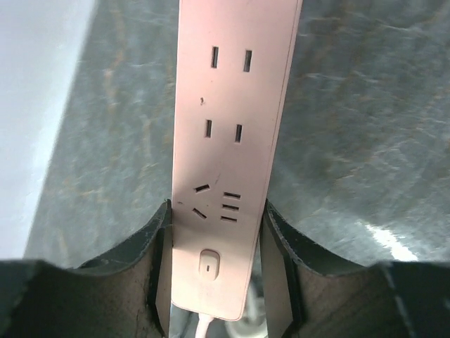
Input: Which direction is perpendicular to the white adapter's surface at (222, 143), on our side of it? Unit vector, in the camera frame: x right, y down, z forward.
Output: x=-0.16, y=0.38, z=-0.91
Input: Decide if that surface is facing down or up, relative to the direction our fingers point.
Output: up
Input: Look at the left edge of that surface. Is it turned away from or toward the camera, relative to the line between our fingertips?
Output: away from the camera
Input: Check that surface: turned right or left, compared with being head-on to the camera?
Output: left
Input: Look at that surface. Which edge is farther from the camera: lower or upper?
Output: the lower edge
